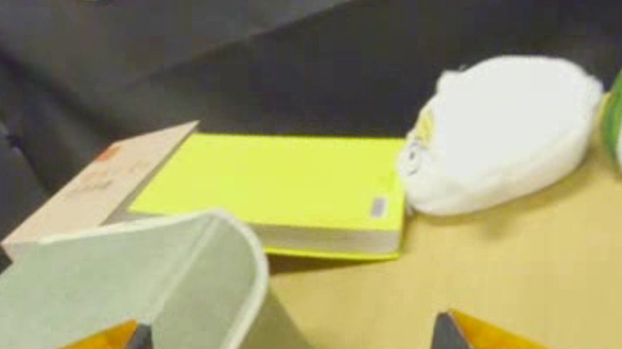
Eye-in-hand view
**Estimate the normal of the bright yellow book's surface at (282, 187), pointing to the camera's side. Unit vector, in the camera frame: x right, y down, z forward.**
[-0.14, -0.80, -0.58]

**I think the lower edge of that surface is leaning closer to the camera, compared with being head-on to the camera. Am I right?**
Yes

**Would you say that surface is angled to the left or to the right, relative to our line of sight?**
Left

